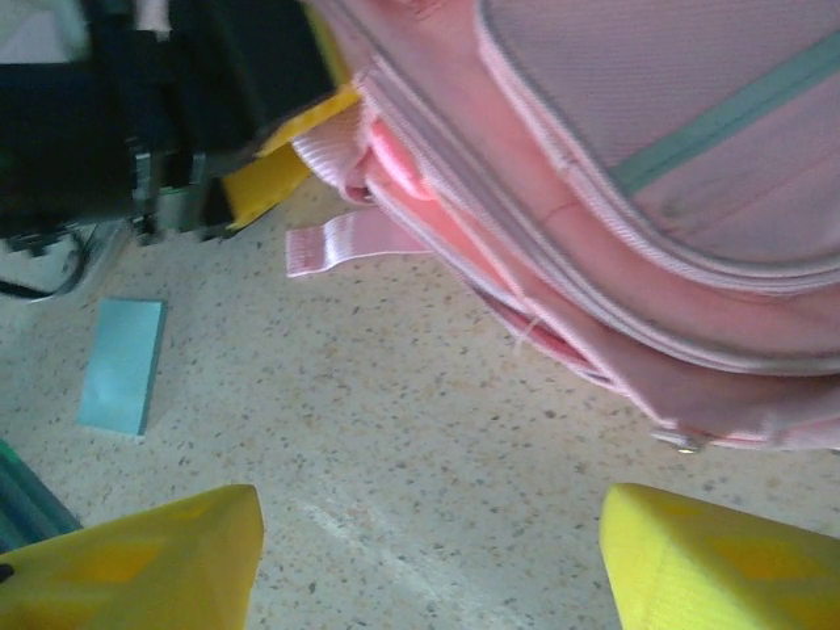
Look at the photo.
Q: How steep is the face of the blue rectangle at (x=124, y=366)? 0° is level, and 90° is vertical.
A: 1°
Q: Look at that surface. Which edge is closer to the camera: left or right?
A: right
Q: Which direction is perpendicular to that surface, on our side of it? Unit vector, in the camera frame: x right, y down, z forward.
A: x=-0.37, y=-0.18, z=-0.91
